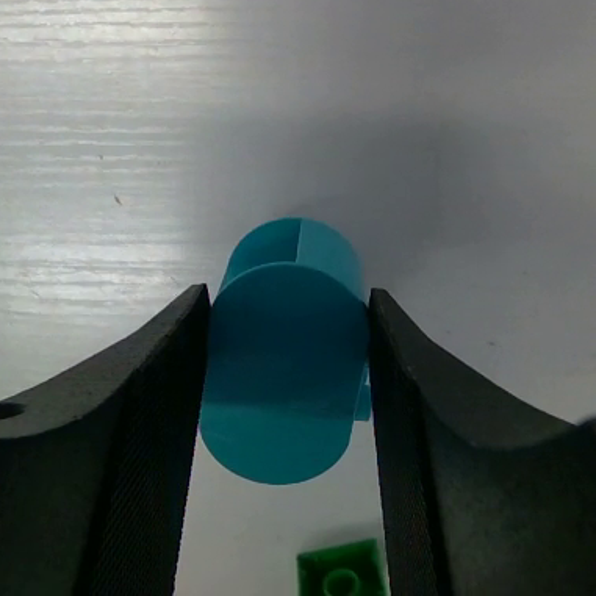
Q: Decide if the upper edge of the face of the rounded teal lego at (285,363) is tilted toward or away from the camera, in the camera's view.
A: Toward
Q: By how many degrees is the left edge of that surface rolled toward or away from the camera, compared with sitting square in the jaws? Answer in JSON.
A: {"direction": "toward", "degrees": 1}
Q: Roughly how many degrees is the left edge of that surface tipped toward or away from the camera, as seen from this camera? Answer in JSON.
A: {"direction": "away", "degrees": 2}
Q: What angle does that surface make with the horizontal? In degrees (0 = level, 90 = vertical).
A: 7°
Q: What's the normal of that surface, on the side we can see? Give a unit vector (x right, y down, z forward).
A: (-0.02, 0.33, -0.94)
